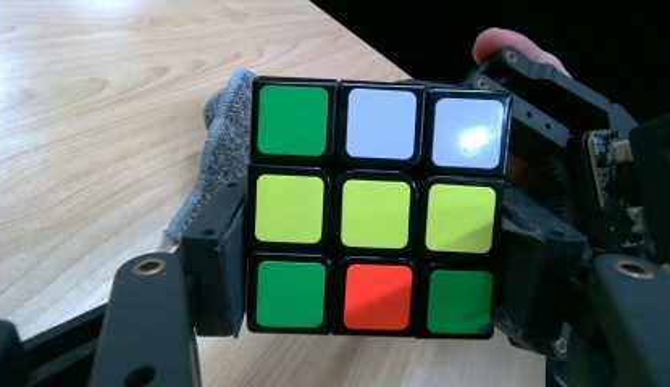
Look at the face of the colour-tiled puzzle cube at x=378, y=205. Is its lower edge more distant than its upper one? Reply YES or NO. YES
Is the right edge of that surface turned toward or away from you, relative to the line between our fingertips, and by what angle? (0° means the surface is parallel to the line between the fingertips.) Toward by 4 deg
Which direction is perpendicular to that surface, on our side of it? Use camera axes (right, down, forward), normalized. (-0.05, 0.11, -0.99)
